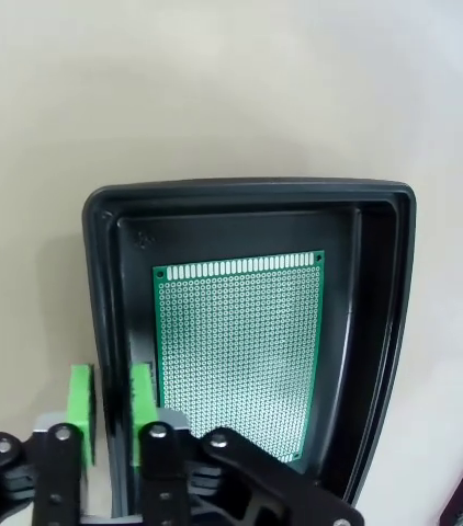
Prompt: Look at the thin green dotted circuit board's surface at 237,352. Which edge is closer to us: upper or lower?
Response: Upper.

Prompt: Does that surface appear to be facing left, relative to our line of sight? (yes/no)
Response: No.

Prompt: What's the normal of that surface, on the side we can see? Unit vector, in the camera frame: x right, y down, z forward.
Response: (0.33, 0.22, -0.92)

